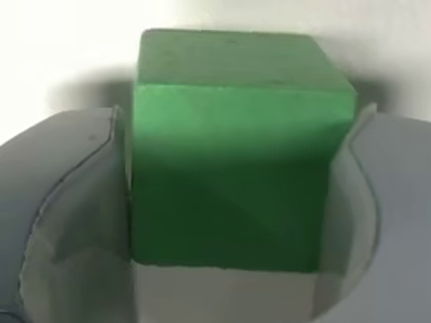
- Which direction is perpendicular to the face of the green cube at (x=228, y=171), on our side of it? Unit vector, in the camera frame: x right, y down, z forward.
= [0.03, 0.33, -0.94]
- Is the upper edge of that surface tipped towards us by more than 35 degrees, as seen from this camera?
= no
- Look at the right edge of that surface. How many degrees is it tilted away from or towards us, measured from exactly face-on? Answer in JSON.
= {"direction": "away", "degrees": 3}
